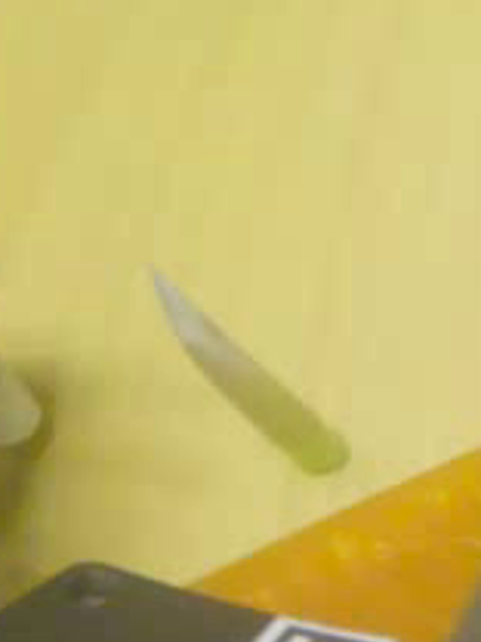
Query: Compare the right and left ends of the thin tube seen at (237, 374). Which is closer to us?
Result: the left end
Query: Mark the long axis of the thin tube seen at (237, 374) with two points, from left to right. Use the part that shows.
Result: (143, 274) and (339, 468)
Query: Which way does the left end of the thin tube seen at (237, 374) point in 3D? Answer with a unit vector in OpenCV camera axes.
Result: [-0.46, -0.57, -0.69]
